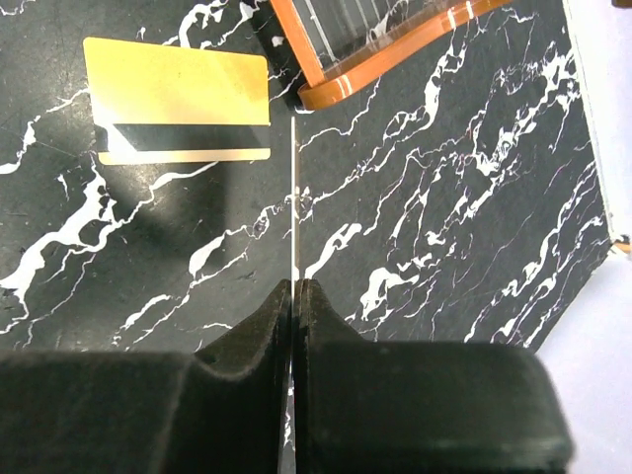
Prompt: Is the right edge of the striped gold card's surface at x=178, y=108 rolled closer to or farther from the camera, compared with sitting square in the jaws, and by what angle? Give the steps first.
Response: Normal (right, down, forward): [0.52, 0.20, -0.83]
Line between the fingertips: [1.00, 0.00, 0.03]
Result: farther from the camera by 30°

